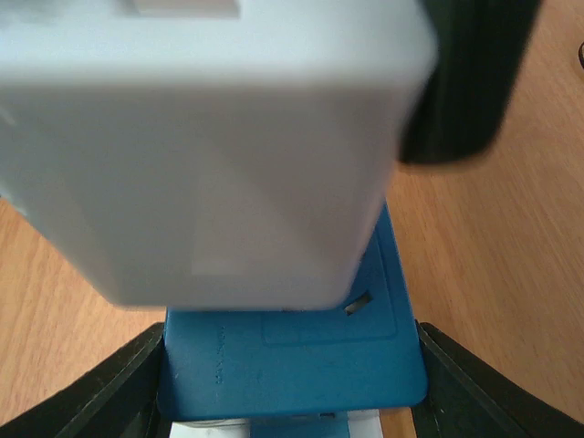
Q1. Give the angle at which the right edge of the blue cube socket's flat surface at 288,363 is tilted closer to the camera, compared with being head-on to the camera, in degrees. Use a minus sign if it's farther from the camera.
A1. 1

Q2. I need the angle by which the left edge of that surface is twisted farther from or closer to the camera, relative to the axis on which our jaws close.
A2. 0 degrees.

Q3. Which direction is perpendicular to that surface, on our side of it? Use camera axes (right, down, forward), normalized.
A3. [-0.01, -0.46, -0.89]

